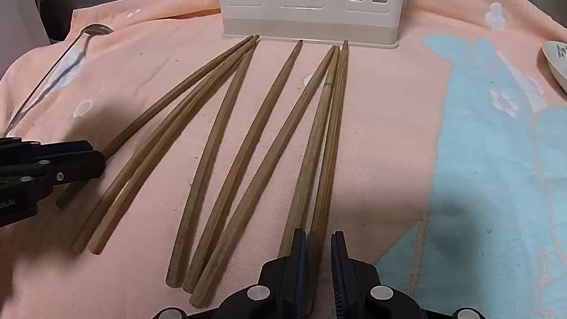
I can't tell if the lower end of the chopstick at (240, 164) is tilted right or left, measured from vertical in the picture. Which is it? Left.
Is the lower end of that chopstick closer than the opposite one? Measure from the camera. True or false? True.
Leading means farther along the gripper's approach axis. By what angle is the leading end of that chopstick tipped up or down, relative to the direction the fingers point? Up by 36°.
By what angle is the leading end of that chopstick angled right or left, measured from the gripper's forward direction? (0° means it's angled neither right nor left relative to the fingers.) Right by 13°.
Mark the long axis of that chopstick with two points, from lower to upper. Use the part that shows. (189, 292) and (302, 40)
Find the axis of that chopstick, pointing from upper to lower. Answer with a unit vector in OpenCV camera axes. (-0.25, 0.74, -0.62)
